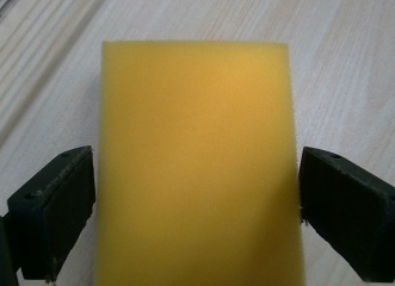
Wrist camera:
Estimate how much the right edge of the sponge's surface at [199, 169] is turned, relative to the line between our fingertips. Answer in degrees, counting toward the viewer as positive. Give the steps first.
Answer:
Normal (right, down, forward): x=0.14, y=-0.12, z=-0.98
Line between the fingertips: x=1.00, y=0.00, z=0.09
Result: -2
